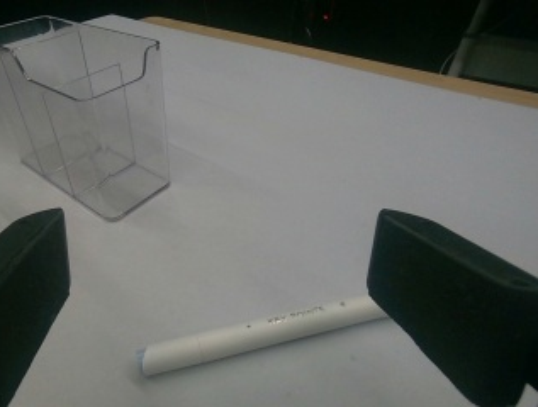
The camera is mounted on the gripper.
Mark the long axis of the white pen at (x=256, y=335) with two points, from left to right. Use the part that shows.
(x=138, y=363) and (x=381, y=304)

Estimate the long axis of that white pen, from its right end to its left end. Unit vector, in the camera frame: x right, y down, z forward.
(-0.91, 0.17, -0.38)

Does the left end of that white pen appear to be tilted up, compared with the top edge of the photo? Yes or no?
No

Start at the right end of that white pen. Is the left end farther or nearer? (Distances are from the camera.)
Nearer

